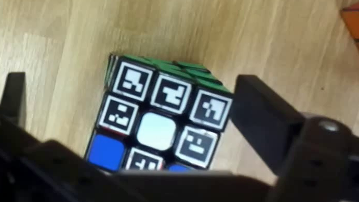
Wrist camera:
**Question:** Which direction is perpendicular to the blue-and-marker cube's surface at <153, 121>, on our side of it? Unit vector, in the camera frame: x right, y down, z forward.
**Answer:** (0.16, 0.23, -0.96)

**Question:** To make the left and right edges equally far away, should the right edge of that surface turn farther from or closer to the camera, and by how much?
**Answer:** Turn it 6° closer to the camera

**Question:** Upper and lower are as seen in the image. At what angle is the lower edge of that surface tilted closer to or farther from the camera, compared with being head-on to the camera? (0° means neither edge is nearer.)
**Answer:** 16° farther from the camera

